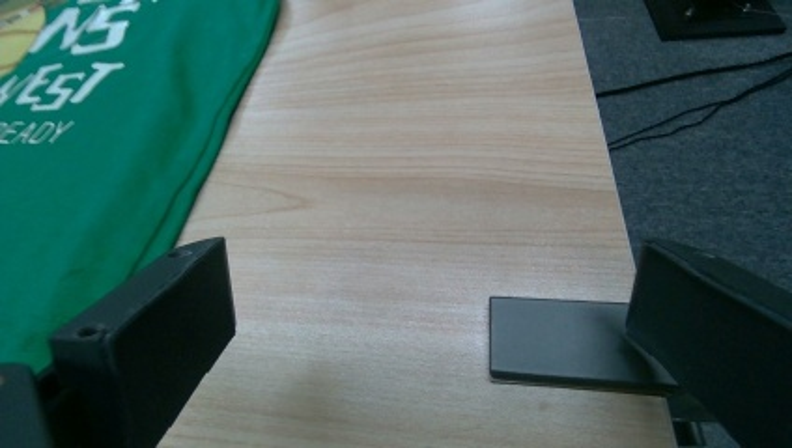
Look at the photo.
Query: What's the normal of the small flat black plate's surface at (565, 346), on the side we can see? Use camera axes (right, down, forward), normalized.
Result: x=-0.14, y=-0.55, z=-0.82
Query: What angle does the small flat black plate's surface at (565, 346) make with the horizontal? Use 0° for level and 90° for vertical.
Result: 2°
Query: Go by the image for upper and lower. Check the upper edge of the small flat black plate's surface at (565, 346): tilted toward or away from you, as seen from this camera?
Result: away
